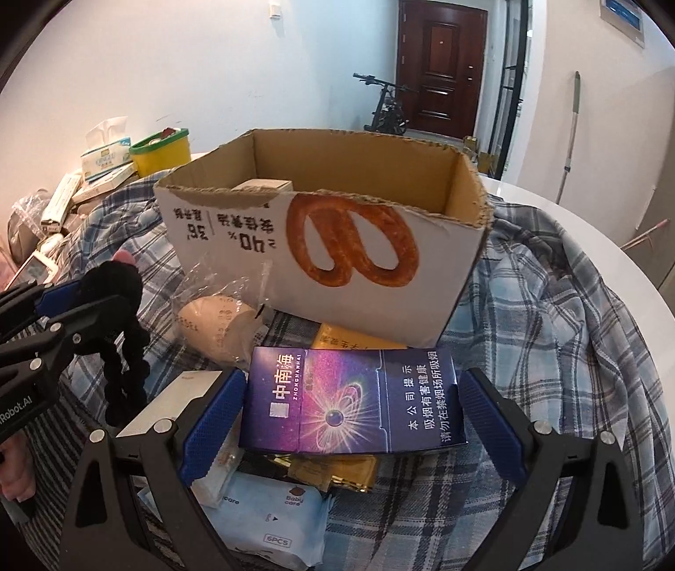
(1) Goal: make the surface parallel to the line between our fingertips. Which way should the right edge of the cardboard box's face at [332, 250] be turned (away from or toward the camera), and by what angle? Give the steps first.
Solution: Normal (right, down, forward): (-0.36, 0.63, -0.69)
Line between the fingertips: (1.00, 0.00, -0.04)
Result: Turn it 19° away from the camera.
